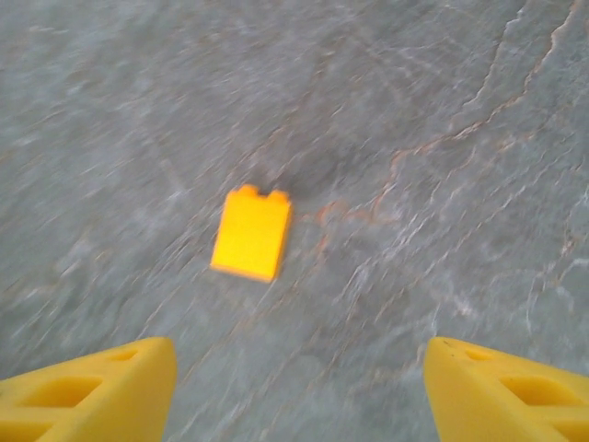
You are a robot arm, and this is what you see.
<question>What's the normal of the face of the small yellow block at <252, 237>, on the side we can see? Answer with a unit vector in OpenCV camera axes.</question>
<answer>[-0.13, -0.08, -0.99]</answer>
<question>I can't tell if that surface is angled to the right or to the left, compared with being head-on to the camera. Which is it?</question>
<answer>left</answer>
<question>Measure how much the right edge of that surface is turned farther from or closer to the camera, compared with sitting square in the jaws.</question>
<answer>closer by 7 degrees</answer>
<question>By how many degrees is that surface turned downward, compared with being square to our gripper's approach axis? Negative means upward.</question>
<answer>-31</answer>
